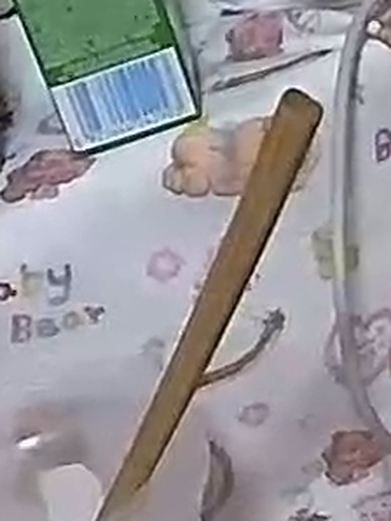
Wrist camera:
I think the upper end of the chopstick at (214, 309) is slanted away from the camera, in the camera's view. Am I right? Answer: No
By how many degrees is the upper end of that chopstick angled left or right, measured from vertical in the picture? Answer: 25 deg right
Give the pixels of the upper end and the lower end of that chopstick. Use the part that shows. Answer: (304, 93) and (108, 518)
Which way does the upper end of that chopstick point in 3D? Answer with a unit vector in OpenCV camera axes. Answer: [0.27, -0.63, -0.73]
